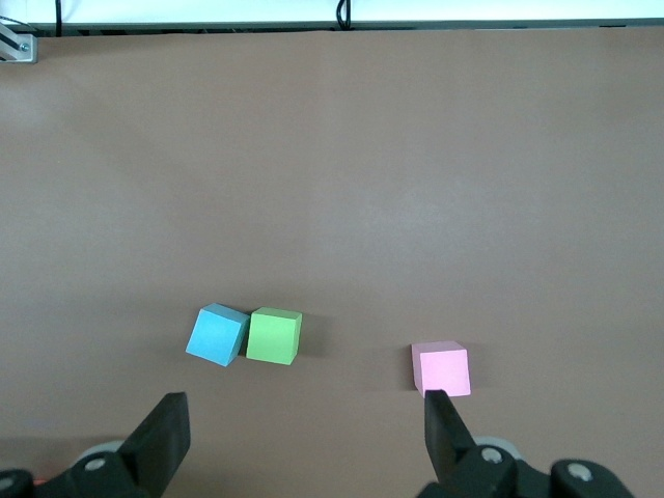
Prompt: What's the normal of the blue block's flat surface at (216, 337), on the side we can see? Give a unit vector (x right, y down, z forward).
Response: x=-0.04, y=-0.03, z=-1.00

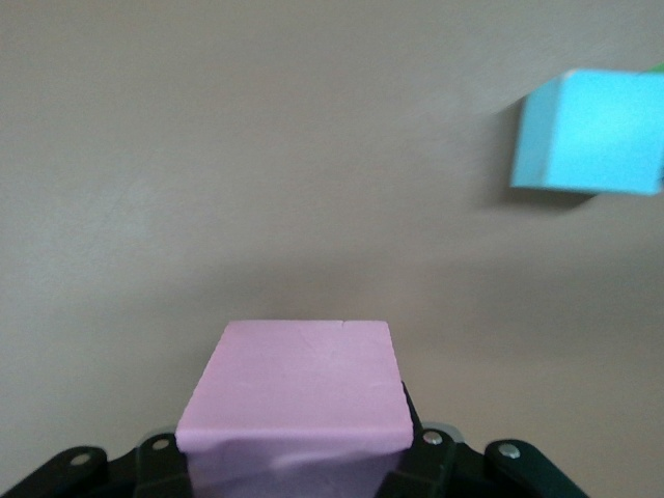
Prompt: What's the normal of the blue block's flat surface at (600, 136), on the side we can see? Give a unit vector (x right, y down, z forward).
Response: x=-0.13, y=0.12, z=-0.98

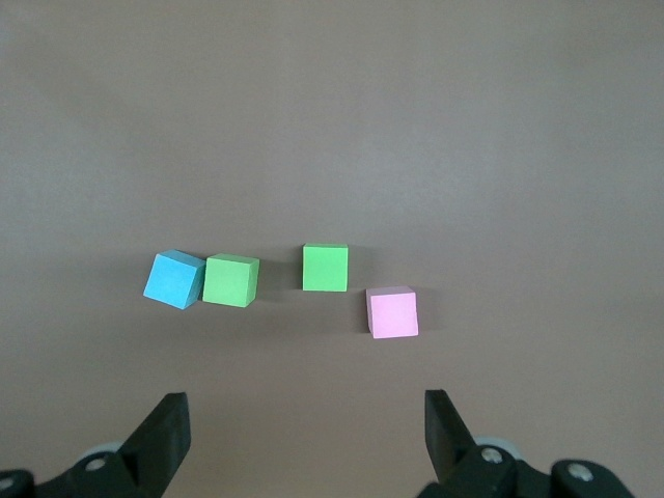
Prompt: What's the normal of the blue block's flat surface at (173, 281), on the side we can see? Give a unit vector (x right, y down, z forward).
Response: x=0.00, y=0.07, z=-1.00

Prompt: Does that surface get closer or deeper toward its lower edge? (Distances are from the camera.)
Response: deeper

